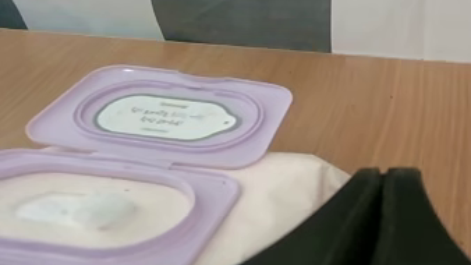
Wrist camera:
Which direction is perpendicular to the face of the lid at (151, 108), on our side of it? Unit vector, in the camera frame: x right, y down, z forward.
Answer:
(-0.07, -0.76, -0.64)
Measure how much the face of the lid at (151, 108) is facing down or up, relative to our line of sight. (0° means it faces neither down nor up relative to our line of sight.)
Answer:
53° up
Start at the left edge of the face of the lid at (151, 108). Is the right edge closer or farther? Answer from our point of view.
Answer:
Closer
